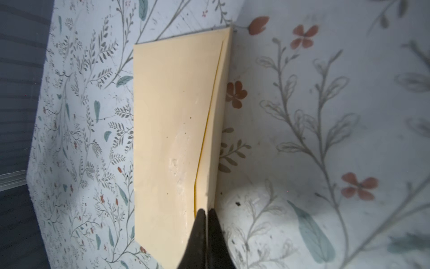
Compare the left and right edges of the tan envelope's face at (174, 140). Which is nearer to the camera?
right
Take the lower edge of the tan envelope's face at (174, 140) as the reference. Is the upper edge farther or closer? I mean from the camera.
closer
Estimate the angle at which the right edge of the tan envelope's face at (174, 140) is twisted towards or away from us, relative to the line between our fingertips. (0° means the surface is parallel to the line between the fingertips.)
towards by 34 deg
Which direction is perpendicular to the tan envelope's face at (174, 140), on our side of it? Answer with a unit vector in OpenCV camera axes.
(-0.51, 0.13, -0.85)
